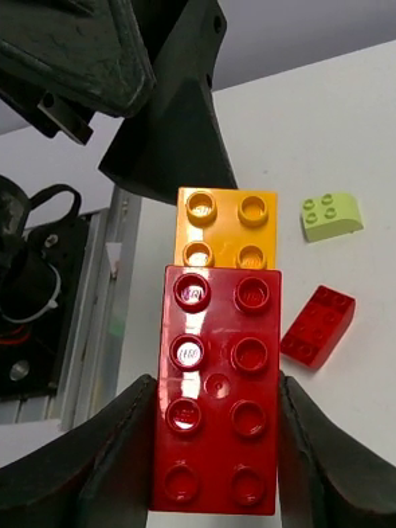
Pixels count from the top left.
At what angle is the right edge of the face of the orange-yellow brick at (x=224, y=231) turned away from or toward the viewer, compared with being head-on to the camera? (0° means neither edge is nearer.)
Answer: 8 degrees toward
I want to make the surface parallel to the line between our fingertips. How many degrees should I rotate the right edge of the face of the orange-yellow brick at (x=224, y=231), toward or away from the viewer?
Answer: turn it 6 degrees away from the viewer
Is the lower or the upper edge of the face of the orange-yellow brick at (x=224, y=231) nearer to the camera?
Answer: lower
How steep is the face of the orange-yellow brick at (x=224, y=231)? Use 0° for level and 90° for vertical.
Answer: 21 degrees
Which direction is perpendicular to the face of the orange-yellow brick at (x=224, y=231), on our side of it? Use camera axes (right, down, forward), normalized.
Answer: (-0.17, -0.36, -0.92)
